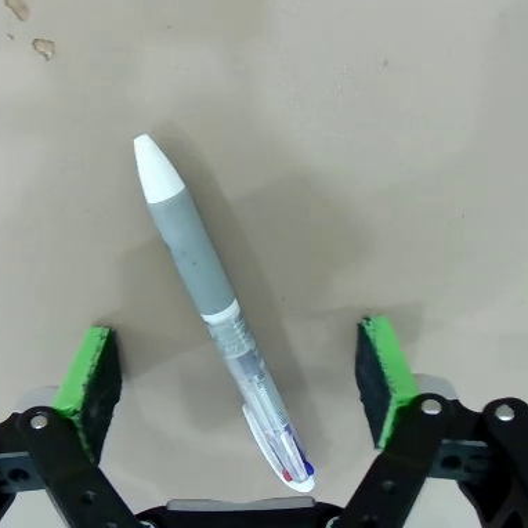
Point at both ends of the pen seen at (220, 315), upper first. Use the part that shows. (141, 135) and (304, 492)
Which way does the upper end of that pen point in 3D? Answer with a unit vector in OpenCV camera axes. (-0.31, -0.82, -0.49)
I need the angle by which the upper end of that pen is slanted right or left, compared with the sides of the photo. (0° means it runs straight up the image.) Left by 25°
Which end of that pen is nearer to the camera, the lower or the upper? The upper end
